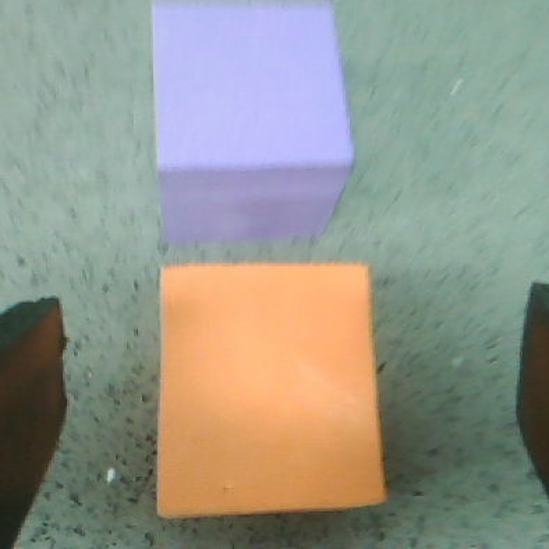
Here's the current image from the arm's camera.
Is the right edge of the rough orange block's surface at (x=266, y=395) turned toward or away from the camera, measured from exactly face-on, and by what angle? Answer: Away by 6°
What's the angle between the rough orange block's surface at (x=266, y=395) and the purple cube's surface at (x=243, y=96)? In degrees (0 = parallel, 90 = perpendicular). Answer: 1°
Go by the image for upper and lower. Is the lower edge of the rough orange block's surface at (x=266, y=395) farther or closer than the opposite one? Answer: Closer
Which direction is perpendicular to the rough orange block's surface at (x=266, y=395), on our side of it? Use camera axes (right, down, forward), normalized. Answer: x=0.11, y=-0.32, z=-0.94
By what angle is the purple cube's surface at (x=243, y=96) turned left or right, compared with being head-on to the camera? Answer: Right by 4°
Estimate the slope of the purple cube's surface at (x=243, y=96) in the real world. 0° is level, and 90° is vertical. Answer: 1°
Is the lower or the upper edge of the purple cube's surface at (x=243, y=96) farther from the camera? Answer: Upper
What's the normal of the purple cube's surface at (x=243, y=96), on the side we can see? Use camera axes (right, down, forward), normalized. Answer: x=0.10, y=-0.30, z=-0.95
